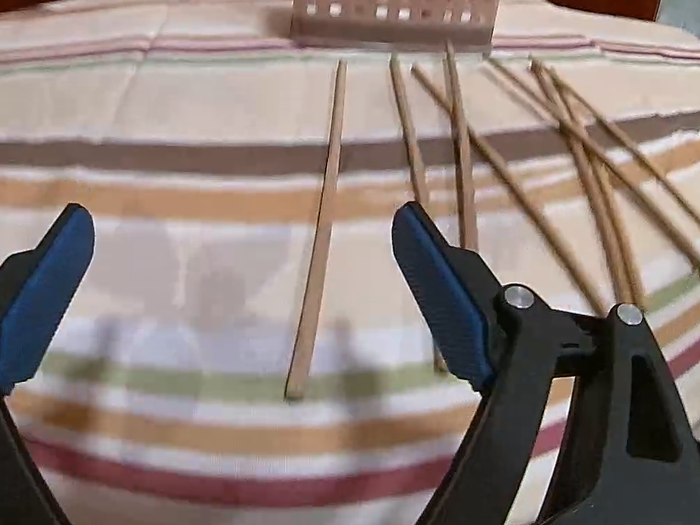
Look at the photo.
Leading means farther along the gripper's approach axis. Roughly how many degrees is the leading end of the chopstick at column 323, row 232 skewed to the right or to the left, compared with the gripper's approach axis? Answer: To the right by 15 degrees
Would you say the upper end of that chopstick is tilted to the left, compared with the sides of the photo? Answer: No
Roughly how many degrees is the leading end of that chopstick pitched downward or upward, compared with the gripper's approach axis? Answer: Upward by 19 degrees
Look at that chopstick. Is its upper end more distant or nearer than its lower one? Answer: More distant
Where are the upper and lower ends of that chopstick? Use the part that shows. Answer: column 342, row 59 and column 293, row 400
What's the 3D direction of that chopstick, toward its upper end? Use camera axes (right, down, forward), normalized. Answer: (0.06, -0.82, 0.57)
